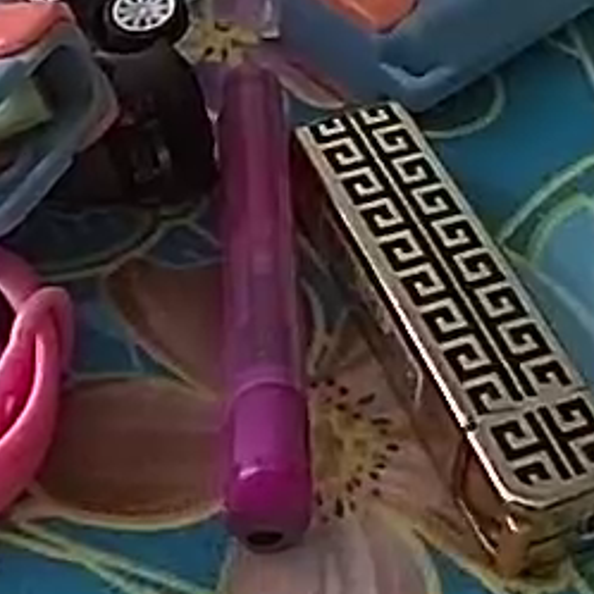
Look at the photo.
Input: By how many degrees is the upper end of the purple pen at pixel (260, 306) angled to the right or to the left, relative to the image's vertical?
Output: 3° to the left
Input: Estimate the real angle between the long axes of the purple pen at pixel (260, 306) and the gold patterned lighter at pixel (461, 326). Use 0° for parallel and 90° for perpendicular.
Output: 16°
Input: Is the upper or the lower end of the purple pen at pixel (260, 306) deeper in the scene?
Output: the upper end
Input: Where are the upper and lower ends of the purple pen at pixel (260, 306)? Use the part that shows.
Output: (245, 67) and (269, 545)
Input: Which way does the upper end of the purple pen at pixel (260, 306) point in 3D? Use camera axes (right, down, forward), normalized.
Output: [-0.06, -0.76, 0.65]
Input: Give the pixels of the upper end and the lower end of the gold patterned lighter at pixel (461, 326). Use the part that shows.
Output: (335, 98) and (580, 558)
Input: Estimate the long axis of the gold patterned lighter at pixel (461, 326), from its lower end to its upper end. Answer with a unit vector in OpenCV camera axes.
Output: [-0.33, -0.72, 0.61]
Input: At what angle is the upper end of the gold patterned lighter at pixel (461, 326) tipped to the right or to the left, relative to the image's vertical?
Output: 28° to the left
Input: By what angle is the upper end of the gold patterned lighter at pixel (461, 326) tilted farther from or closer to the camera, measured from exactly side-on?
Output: 35° farther from the camera
